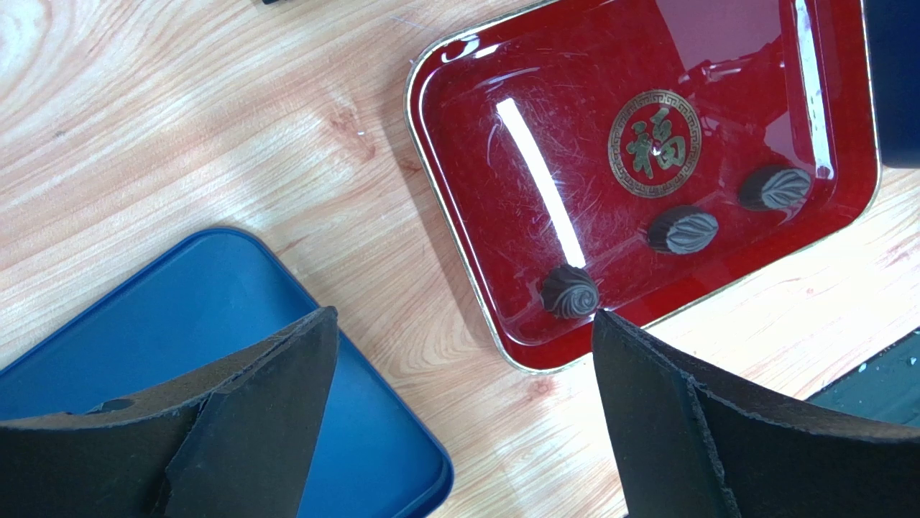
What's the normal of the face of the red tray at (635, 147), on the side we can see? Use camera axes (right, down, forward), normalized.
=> x=0.20, y=0.21, z=-0.96
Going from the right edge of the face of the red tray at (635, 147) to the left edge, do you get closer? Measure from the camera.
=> yes
